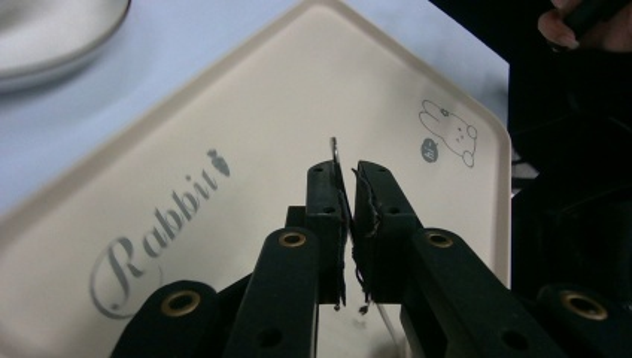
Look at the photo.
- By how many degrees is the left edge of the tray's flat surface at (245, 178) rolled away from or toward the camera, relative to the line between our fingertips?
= Toward by 25°.
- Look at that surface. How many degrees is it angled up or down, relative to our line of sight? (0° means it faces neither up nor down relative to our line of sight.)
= Up by 31°.
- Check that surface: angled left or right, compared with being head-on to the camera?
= Right.
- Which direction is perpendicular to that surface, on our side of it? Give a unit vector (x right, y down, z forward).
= x=0.42, y=-0.50, z=-0.76
